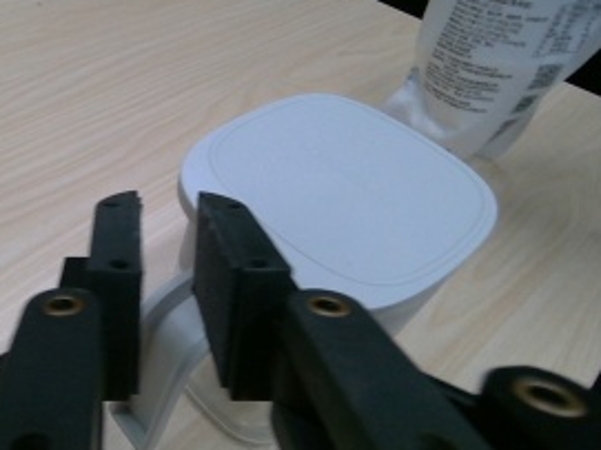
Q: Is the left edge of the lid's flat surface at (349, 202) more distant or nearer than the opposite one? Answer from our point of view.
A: nearer
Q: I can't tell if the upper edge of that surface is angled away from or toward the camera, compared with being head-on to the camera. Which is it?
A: away from the camera
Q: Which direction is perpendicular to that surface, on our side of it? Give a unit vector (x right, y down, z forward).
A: [0.31, -0.65, -0.69]
